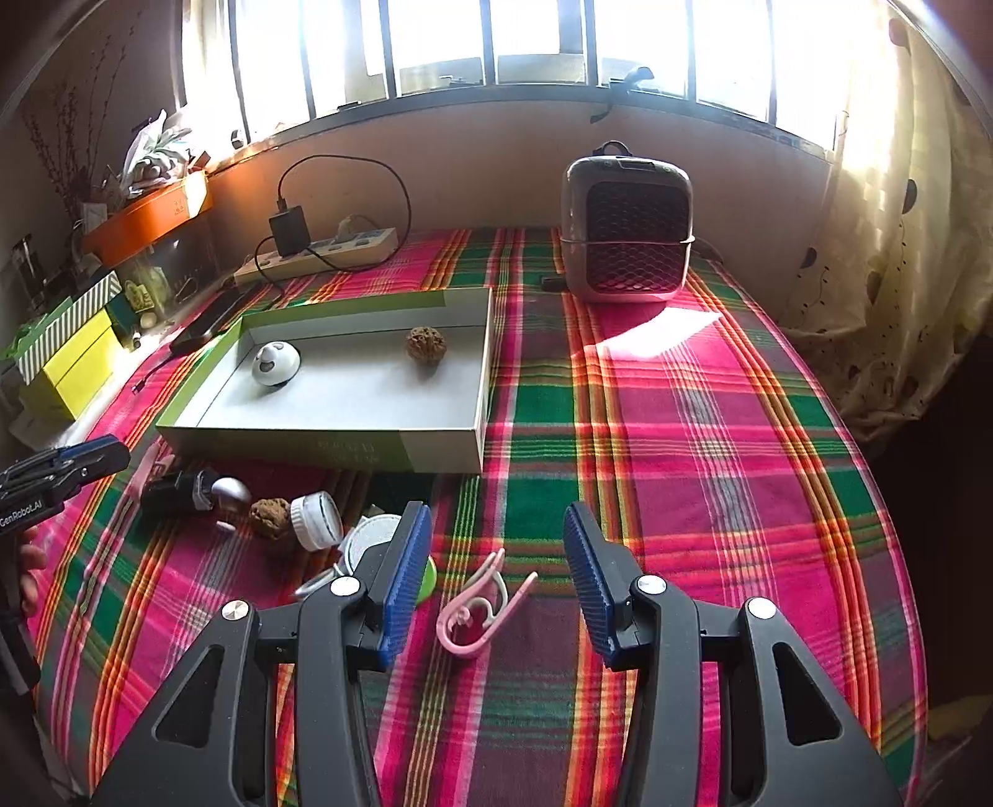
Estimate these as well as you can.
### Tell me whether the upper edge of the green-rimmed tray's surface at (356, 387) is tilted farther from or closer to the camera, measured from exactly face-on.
Farther.

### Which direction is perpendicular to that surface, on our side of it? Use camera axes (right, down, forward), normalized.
x=-0.06, y=-0.71, z=-0.70

